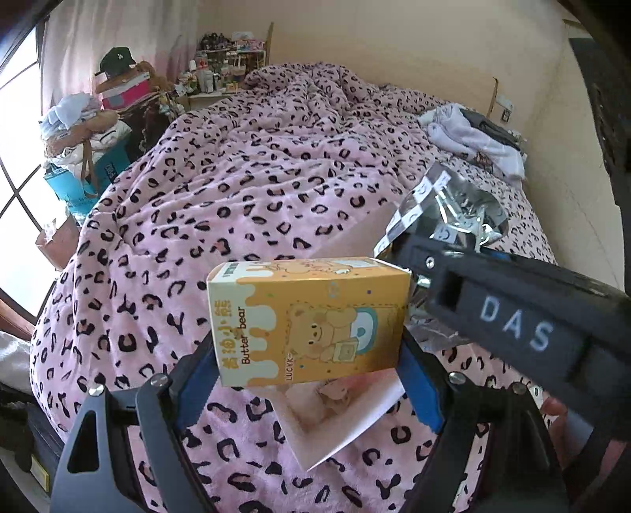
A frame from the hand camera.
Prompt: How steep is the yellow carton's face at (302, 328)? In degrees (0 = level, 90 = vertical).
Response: 39°

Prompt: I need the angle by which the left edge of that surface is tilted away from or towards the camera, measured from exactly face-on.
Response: 10° towards the camera

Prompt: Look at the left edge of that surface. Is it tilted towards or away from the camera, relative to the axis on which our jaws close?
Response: towards the camera

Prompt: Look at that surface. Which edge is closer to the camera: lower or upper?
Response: the upper edge

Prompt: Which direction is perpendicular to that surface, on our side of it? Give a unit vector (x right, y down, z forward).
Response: x=0.20, y=0.13, z=-0.97

